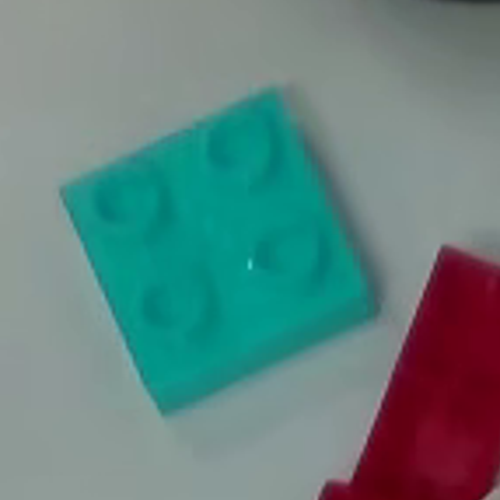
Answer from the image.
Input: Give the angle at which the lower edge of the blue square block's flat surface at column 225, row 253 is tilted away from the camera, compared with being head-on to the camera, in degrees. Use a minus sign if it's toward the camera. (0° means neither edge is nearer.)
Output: -19
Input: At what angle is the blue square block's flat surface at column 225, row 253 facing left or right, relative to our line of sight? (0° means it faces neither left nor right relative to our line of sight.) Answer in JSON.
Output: {"direction": "left", "degrees": 8}
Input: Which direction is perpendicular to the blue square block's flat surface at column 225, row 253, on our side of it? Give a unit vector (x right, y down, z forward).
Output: x=-0.12, y=-0.32, z=-0.94
